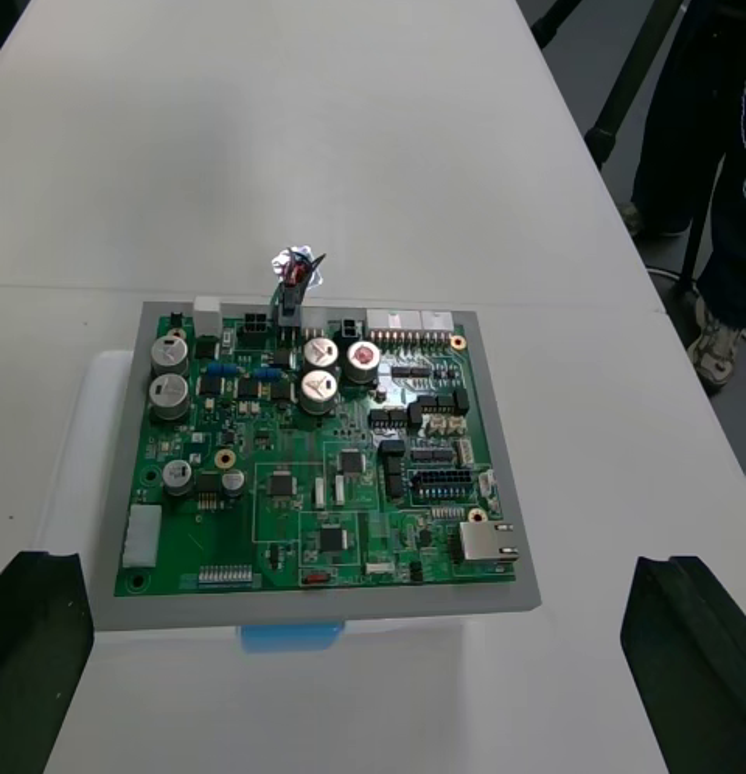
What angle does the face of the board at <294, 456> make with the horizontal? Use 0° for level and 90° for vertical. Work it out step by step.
Normal (right, down, forward): x=0.15, y=-0.47, z=-0.87
Up: x=0.16, y=-0.52, z=-0.84
Result: 3 deg

